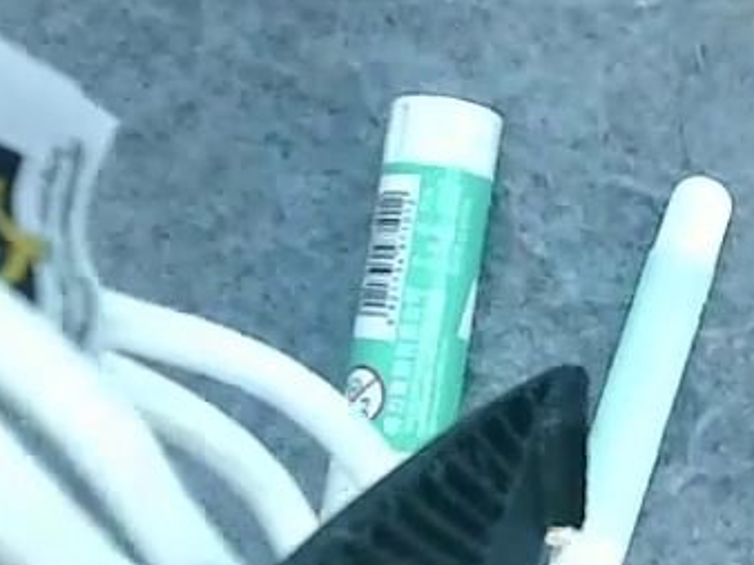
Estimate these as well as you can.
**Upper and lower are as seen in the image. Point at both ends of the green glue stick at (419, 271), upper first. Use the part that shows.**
(441, 96) and (396, 451)

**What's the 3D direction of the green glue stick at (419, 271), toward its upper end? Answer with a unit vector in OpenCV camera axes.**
[0.12, -0.99, 0.11]

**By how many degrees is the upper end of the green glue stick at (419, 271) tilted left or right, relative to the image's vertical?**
Right by 7°.

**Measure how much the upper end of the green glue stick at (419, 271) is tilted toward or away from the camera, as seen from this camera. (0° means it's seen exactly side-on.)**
Away by 8°.

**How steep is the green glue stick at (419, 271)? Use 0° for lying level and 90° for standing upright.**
0°.

